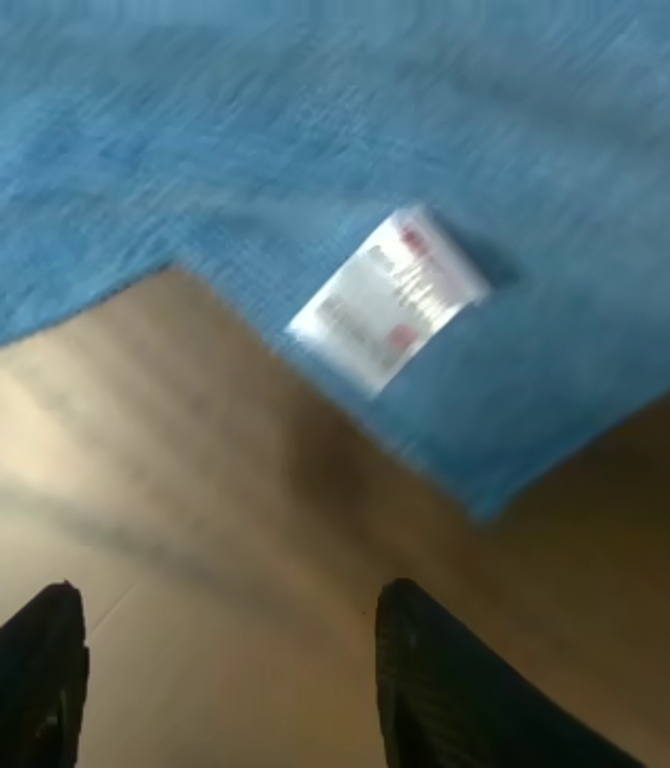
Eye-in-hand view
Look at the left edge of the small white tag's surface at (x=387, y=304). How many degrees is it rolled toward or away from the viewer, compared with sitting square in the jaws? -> Away by 12°
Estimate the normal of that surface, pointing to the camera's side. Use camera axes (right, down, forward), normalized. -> (-0.06, 0.19, -0.98)
